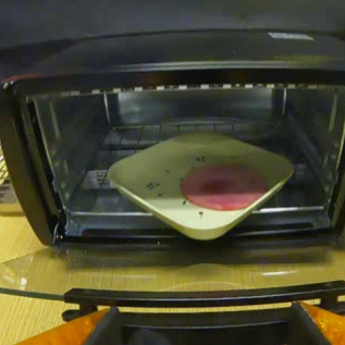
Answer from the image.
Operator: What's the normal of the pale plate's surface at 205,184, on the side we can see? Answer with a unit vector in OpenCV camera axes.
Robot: x=-0.08, y=-0.81, z=-0.58
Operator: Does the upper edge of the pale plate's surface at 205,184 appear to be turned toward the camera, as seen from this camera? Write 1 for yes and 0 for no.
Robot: 0
